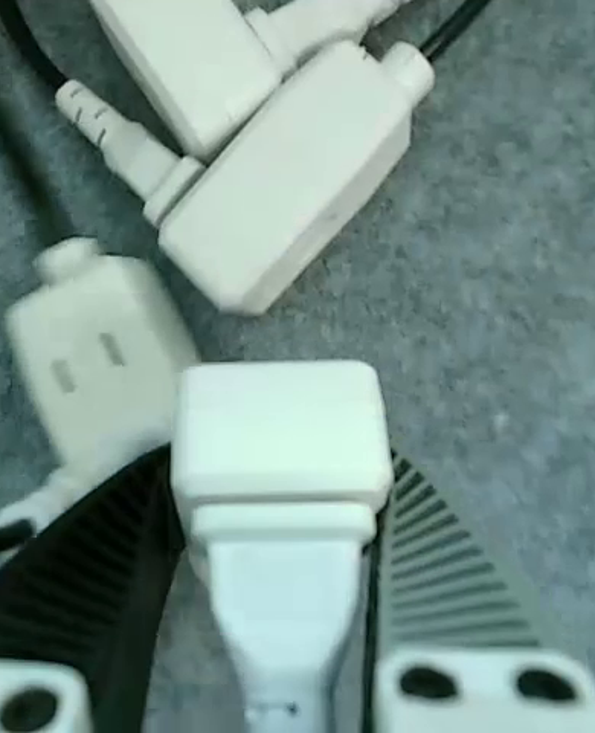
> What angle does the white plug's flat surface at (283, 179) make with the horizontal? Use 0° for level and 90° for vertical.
1°
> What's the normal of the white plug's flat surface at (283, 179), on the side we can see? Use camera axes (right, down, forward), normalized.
(-0.05, 0.01, -1.00)
